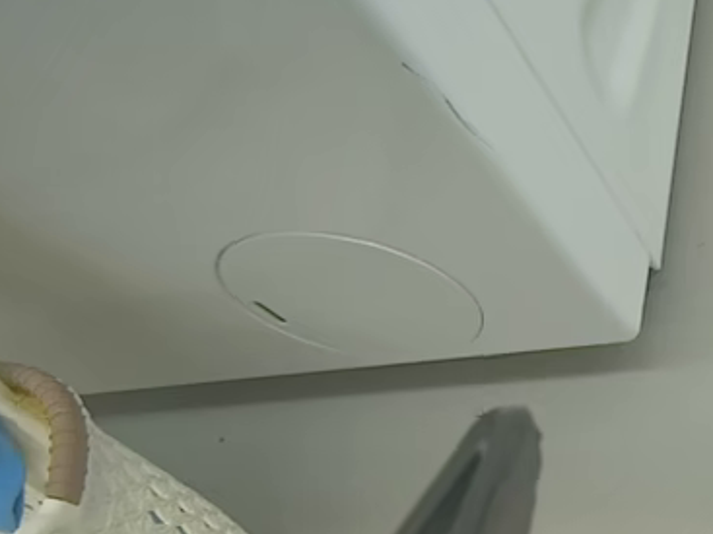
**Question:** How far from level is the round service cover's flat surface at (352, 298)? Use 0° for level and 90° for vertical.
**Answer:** 90 degrees.

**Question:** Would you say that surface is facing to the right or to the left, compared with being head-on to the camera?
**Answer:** Left.

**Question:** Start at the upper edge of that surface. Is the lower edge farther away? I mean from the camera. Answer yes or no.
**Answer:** Yes.

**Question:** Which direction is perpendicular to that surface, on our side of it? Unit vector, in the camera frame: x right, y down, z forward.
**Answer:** x=-0.25, y=0.84, z=-0.48

